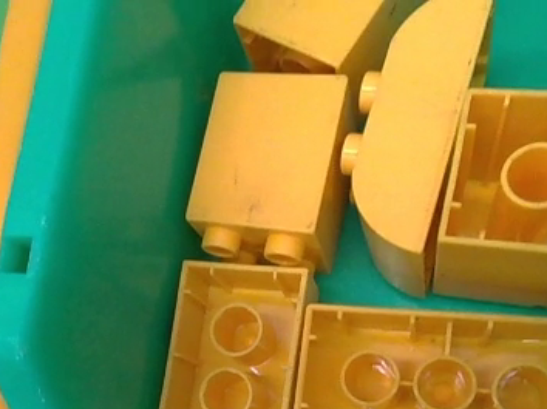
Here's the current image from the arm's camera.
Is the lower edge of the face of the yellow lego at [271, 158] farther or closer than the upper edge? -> closer
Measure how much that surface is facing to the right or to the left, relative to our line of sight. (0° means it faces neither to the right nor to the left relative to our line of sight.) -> left by 13 deg
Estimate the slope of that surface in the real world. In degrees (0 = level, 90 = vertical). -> 3 deg
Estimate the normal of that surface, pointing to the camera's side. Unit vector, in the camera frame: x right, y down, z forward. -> [-0.20, -0.38, -0.90]
